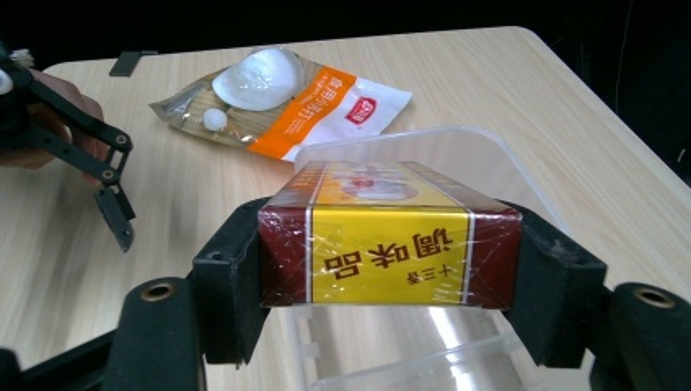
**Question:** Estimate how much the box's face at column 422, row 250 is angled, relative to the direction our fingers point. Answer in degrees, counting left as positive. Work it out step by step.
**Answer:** Normal (right, down, forward): [0.03, 0.23, -0.97]
Fingers: [-0.01, -0.31, 0.95]
Result: -2

